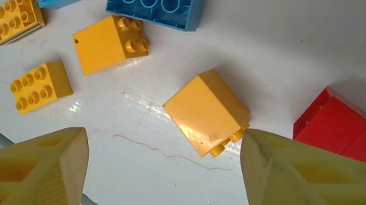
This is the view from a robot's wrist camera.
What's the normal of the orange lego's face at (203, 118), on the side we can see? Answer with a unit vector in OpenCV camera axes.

[-0.36, 0.21, -0.91]

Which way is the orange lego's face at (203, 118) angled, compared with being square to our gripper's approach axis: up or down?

Up

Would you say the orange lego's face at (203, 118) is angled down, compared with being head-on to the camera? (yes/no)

Yes

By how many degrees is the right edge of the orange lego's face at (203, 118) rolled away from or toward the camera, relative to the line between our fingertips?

25° toward the camera

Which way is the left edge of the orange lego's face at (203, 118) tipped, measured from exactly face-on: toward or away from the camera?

Away from the camera

